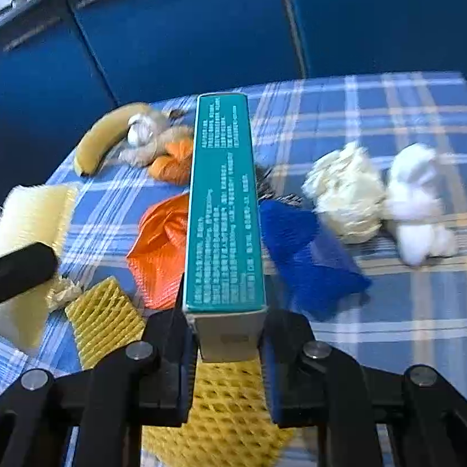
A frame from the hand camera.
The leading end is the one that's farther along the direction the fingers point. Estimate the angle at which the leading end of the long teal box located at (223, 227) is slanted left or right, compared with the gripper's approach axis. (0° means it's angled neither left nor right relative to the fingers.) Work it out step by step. Ends: upper (221, 93); lower (225, 360)
Axis, lower to upper (right, down, forward): [-0.03, -0.84, 0.54]
Fingers: [-0.02, -0.36, 0.93]
Result: Left by 1 degree
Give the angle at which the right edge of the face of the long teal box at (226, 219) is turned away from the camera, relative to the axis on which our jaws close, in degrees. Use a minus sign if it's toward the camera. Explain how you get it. Normal (right, down, forward): [0.01, -0.56, -0.83]
Line between the fingertips: [1.00, 0.00, 0.02]
Result: -1
